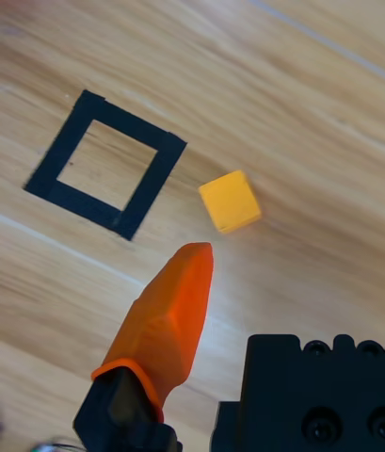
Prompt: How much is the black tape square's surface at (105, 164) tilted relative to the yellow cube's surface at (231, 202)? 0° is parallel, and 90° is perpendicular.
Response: 2°

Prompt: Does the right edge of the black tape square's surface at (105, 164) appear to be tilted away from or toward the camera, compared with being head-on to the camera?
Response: Toward

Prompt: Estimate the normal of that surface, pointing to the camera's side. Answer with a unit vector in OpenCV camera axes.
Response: x=-0.15, y=-0.10, z=-0.98

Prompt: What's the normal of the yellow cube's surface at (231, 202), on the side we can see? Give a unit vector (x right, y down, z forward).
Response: x=-0.16, y=-0.07, z=-0.98

